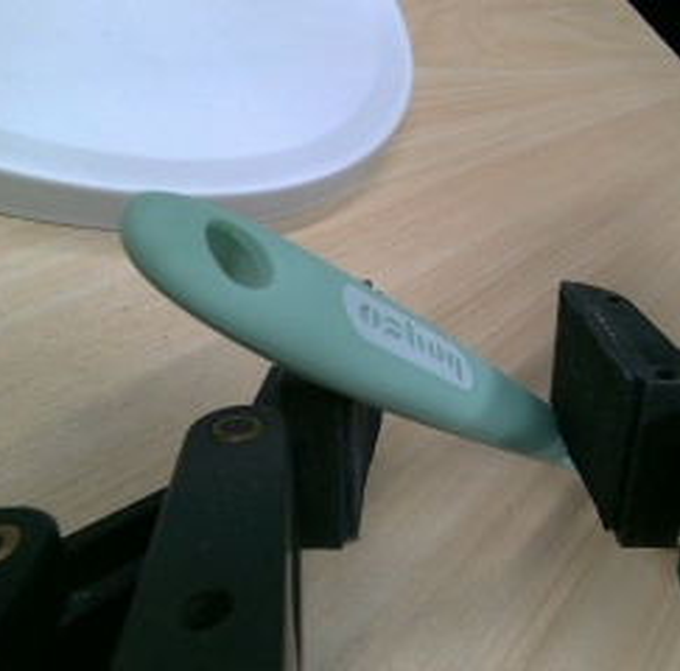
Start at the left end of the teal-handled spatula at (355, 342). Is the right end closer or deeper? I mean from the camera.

Deeper

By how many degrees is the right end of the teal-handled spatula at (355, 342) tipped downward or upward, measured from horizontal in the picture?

Downward by 27°

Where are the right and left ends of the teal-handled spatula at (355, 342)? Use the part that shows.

(574, 454) and (119, 221)

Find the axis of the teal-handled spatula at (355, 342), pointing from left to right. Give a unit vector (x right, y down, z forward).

x=0.79, y=0.41, z=0.45

